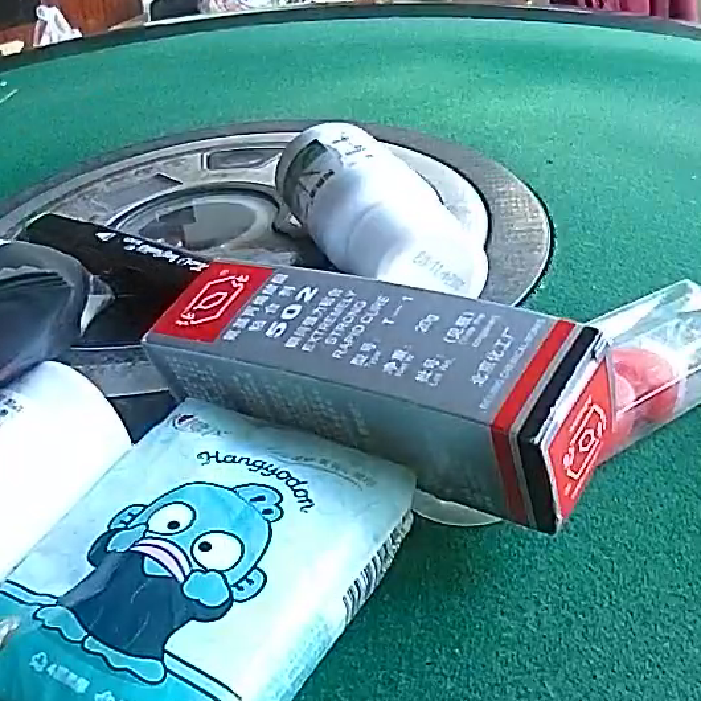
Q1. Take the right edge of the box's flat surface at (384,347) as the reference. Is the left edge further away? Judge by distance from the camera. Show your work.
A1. Normal (right, down, forward): (-0.28, -0.70, -0.65)
Result: yes

